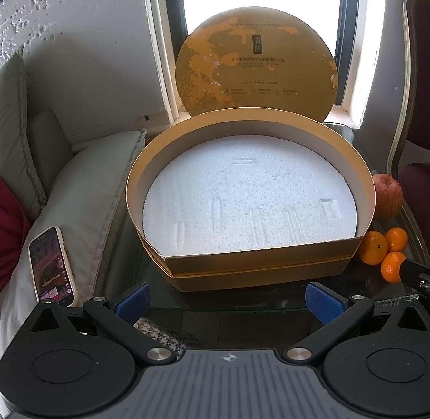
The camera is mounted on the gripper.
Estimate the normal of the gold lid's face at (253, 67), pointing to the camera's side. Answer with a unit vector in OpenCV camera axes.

x=-0.11, y=0.28, z=-0.95

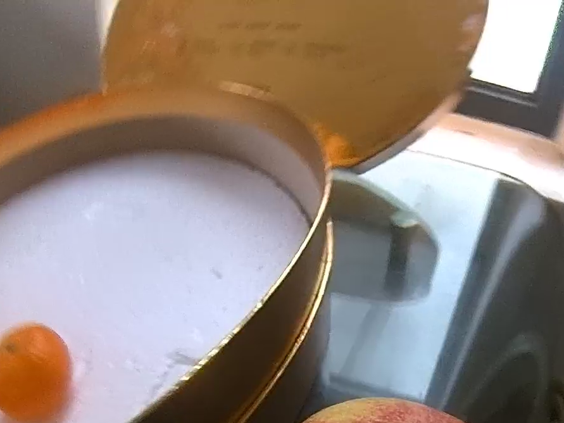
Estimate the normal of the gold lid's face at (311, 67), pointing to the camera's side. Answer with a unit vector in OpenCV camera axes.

x=-0.39, y=-0.01, z=-0.92

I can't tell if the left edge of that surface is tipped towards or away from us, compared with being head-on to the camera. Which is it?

Away

